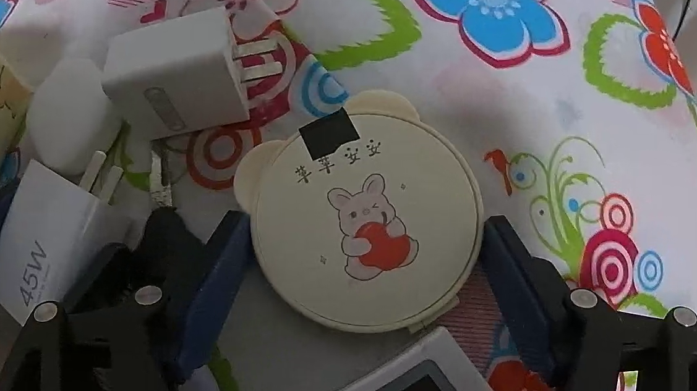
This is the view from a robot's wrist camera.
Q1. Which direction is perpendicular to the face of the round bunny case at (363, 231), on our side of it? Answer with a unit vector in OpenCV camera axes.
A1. x=-0.06, y=-0.29, z=-0.95

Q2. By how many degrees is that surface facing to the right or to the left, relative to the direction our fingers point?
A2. 1 degree to the left

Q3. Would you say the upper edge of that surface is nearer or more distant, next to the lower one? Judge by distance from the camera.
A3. More distant

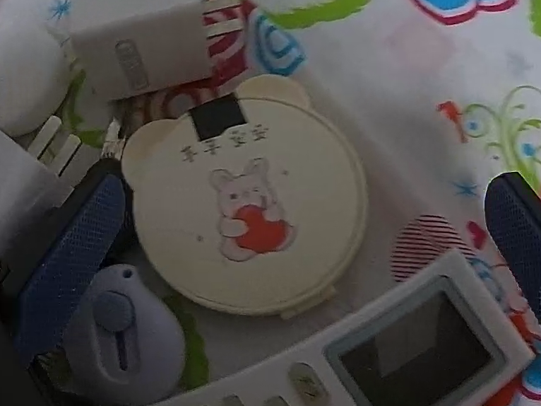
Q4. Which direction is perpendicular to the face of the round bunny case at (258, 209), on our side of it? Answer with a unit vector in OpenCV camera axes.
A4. x=-0.06, y=-0.29, z=-0.95

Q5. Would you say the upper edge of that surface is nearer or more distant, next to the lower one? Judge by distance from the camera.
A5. More distant

